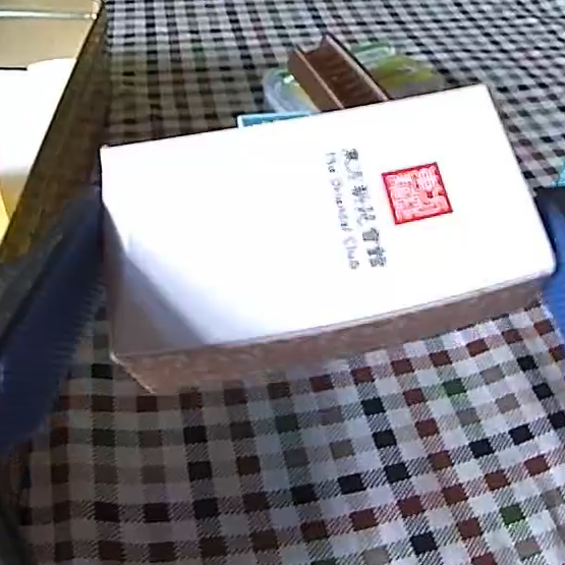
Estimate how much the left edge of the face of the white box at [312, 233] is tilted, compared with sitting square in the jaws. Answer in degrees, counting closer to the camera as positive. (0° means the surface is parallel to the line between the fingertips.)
-3
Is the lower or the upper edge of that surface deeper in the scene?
upper
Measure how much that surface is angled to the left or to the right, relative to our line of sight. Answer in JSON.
{"direction": "left", "degrees": 3}
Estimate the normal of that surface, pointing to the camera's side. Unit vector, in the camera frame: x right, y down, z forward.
x=-0.09, y=-0.22, z=-0.97
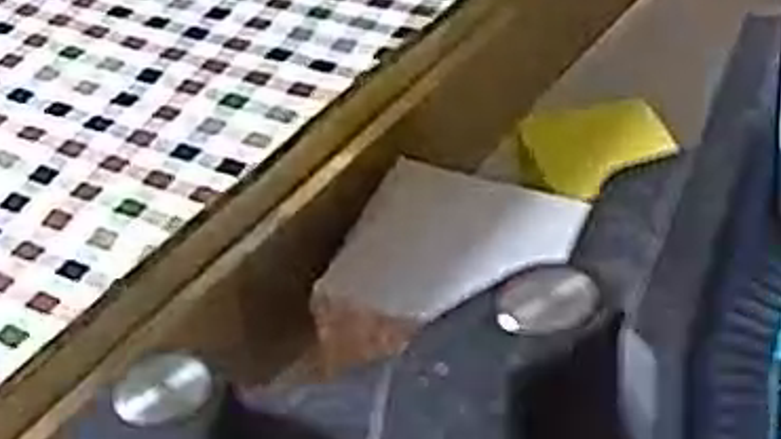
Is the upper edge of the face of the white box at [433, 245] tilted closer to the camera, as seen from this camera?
no
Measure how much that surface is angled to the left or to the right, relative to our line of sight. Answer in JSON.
{"direction": "left", "degrees": 9}
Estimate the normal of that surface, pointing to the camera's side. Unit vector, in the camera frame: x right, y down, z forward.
x=-0.12, y=-0.75, z=-0.65
